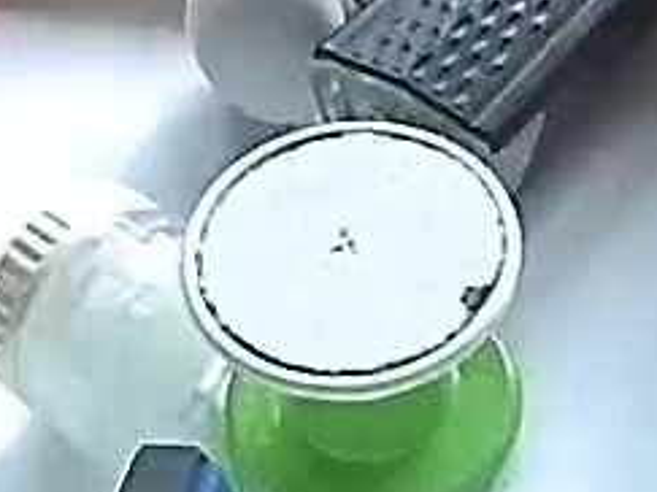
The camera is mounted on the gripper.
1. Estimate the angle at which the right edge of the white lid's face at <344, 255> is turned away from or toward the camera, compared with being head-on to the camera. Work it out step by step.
Normal (right, down, forward): (-0.10, -0.61, -0.79)
Result: 7 deg toward the camera
